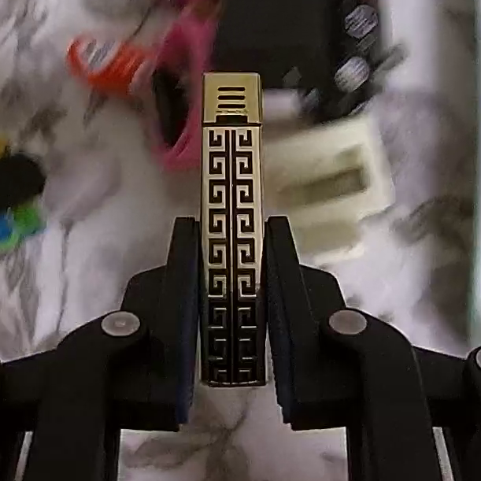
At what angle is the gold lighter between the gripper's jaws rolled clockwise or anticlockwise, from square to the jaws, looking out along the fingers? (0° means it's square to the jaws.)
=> Anticlockwise by 1 degree.
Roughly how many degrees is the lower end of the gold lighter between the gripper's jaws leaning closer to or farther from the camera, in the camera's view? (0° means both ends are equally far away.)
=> Closer to the camera by 6 degrees.
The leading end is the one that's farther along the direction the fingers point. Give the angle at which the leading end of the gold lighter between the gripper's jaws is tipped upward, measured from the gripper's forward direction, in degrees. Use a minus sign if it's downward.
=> 55
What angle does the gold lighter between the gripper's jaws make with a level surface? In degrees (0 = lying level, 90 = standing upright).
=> 2 degrees.
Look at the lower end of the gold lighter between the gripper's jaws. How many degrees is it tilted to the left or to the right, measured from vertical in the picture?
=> To the right by 1 degree.
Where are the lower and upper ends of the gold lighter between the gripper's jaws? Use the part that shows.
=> x=234, y=386 and x=230, y=72
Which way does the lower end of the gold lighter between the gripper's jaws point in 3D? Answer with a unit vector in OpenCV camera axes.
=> x=0.02, y=1.00, z=-0.07
